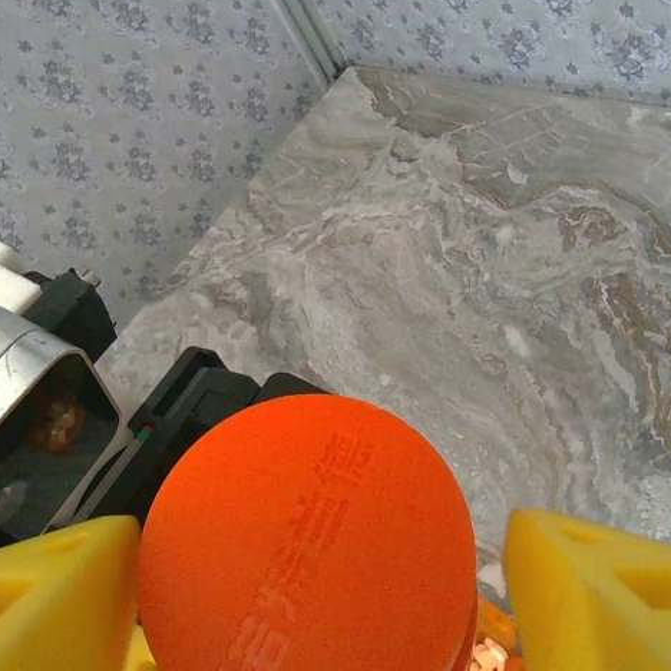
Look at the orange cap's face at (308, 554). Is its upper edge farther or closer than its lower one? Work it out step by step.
Normal (right, down, forward): x=-0.07, y=-0.56, z=-0.83
Result: farther

